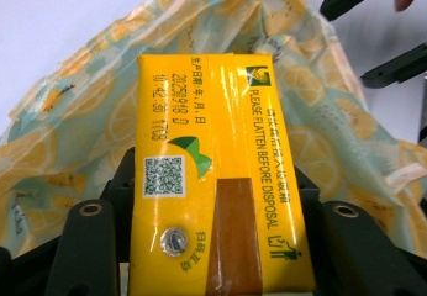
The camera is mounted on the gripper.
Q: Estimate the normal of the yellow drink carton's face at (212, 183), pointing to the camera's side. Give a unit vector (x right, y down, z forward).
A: (0.15, -0.37, -0.92)
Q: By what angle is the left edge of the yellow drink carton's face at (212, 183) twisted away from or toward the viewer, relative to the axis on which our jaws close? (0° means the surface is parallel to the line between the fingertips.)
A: 2 degrees toward the viewer
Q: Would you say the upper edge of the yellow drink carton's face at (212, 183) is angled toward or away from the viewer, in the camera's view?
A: away from the viewer
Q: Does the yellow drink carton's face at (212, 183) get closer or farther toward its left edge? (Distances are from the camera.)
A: closer
